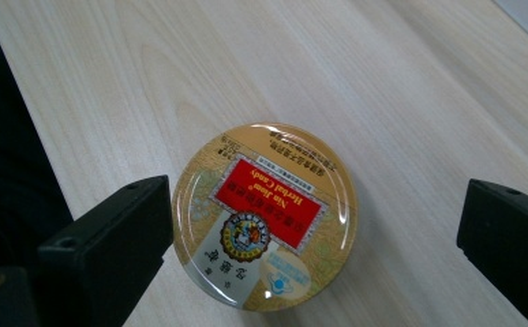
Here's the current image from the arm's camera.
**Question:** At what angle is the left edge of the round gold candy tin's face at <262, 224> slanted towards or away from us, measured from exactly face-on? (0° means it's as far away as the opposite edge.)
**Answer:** Away by 7 deg.

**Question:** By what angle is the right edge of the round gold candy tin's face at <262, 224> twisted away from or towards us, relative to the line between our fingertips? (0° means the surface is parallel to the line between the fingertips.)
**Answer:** Towards by 3 deg.

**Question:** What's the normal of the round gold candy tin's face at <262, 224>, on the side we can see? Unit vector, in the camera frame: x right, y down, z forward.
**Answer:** x=-0.12, y=-0.28, z=-0.95

